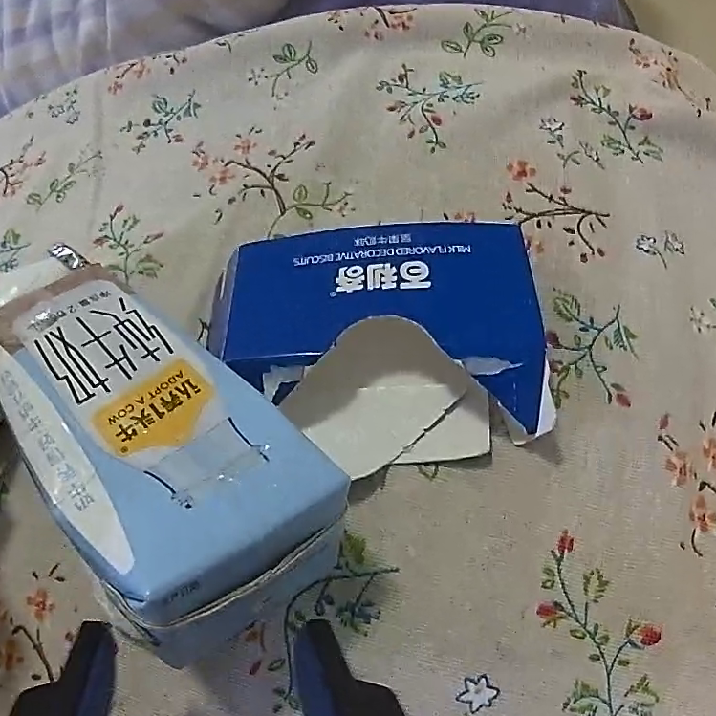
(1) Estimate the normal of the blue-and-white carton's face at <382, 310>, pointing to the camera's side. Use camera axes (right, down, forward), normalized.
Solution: x=-0.14, y=-0.52, z=-0.84
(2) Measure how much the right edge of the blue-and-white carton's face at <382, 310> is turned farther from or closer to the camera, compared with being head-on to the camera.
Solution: 7 degrees closer
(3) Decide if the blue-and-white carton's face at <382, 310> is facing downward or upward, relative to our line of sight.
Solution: up
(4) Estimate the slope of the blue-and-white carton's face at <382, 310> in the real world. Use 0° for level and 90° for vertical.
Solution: 1 degree
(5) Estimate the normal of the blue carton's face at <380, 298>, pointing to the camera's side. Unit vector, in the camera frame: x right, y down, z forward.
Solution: x=-0.13, y=-0.53, z=-0.84
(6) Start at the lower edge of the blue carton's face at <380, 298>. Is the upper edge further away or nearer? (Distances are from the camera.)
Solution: further away
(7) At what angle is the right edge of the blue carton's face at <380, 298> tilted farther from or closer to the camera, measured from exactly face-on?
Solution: 8 degrees closer
